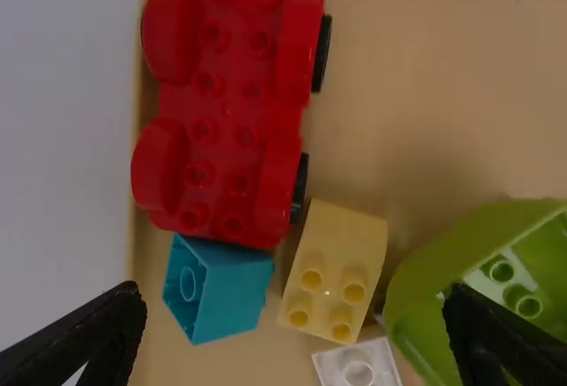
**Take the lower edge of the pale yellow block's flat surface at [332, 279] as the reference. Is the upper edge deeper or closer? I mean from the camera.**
closer

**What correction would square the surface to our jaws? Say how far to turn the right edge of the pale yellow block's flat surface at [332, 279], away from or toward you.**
turn it away from me by 6 degrees

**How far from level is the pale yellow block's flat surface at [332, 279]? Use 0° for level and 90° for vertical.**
1 degree

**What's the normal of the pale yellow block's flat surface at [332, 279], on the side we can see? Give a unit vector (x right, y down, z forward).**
(-0.13, 0.21, -0.97)

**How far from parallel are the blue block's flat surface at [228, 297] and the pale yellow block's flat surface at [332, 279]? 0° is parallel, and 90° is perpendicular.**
41 degrees

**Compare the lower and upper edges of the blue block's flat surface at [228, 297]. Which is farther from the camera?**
the lower edge

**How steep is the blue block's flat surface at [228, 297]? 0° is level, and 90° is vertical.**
40 degrees

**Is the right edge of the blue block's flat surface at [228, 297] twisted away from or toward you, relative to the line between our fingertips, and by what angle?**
away from me by 33 degrees

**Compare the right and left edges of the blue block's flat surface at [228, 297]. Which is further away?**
the right edge

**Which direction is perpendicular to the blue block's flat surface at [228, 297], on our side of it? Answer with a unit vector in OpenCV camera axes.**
(0.53, 0.33, -0.78)

